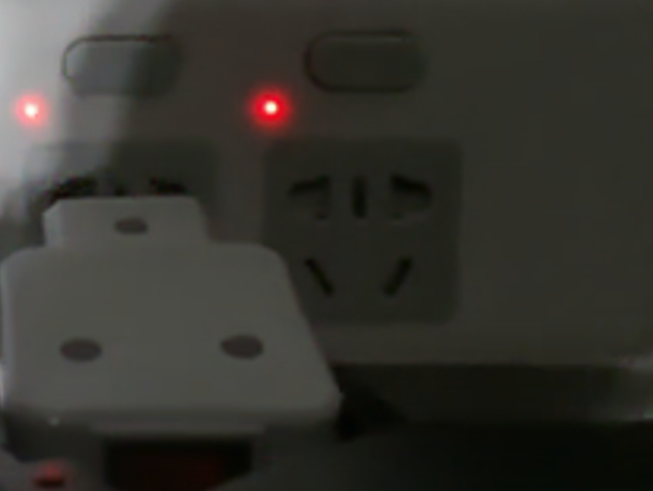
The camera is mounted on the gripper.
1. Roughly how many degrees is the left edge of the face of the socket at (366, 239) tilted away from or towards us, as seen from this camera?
18 degrees towards
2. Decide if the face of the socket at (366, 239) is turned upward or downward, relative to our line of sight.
down
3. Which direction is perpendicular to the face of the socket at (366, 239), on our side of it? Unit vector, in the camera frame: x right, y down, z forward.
x=0.28, y=0.25, z=-0.93
